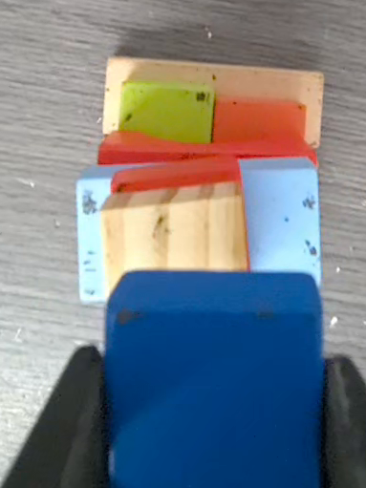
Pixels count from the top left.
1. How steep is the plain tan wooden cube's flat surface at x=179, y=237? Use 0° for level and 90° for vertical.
5 degrees
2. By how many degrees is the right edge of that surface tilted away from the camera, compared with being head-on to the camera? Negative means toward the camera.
-4
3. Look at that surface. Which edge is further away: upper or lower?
lower
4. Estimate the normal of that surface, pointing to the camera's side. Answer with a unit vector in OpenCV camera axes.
(-0.05, 0.22, -0.97)
